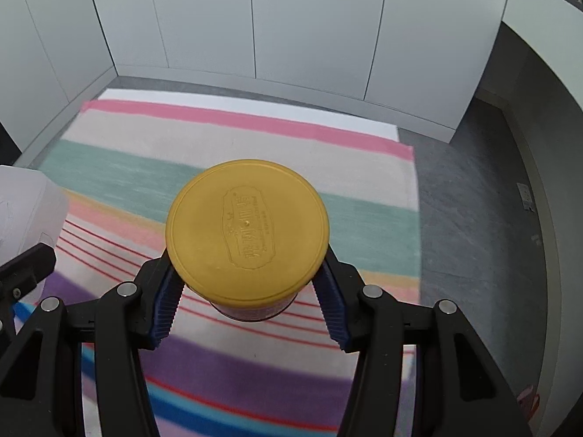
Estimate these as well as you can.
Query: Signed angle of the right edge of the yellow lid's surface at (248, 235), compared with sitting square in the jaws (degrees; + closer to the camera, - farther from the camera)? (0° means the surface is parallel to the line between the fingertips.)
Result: 3
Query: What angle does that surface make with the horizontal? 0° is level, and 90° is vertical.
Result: 4 degrees
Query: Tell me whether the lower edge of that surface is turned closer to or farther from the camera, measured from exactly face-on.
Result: closer to the camera
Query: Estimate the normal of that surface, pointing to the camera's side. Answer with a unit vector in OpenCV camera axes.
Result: [0.09, -0.42, -0.91]
